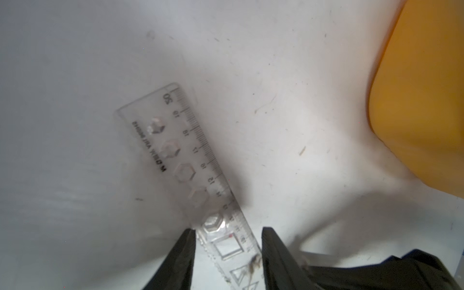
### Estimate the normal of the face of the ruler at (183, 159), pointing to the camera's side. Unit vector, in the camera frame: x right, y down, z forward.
x=0.41, y=0.20, z=-0.89

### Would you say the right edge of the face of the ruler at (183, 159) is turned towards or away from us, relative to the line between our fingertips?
Away.

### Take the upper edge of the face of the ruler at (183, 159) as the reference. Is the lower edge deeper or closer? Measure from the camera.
Deeper.

